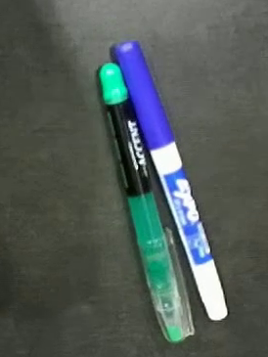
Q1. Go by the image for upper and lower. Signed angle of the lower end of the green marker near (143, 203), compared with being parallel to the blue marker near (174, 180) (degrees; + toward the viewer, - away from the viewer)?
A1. 3

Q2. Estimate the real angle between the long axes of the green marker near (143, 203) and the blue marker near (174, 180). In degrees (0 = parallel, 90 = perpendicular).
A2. 6°

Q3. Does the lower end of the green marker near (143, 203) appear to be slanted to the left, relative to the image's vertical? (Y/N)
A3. N

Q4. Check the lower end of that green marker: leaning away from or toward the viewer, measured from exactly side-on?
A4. away from the viewer

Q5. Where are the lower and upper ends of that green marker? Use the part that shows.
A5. (180, 341) and (106, 63)

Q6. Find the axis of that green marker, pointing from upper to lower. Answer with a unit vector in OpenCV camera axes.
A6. x=0.25, y=0.92, z=0.29

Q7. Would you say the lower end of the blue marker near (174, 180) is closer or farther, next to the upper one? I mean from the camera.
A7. farther

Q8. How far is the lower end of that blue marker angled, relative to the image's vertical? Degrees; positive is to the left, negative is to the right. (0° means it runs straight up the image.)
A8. -19

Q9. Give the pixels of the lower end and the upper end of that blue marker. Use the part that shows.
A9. (221, 319) and (126, 40)

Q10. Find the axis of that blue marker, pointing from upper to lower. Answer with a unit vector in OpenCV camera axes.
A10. x=0.32, y=0.88, z=0.34

